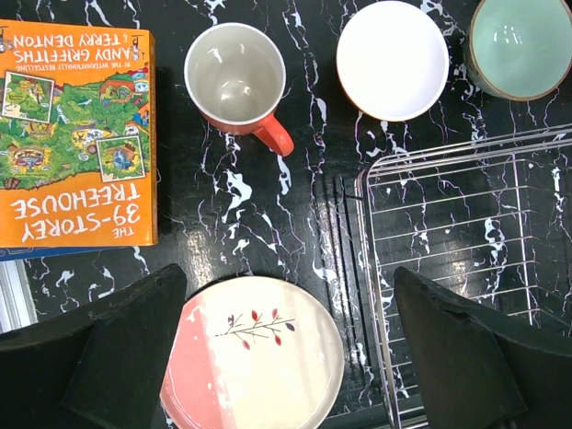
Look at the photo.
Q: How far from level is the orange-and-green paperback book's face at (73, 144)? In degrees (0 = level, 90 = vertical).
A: 1°
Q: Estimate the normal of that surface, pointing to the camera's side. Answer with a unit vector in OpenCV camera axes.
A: x=0.11, y=0.04, z=-0.99
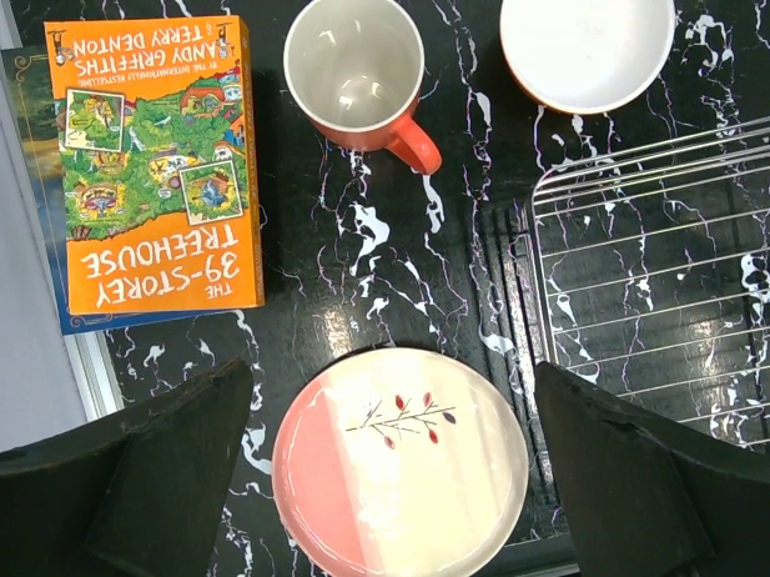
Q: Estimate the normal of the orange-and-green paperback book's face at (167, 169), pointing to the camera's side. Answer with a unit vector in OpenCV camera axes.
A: x=-0.04, y=0.05, z=-1.00
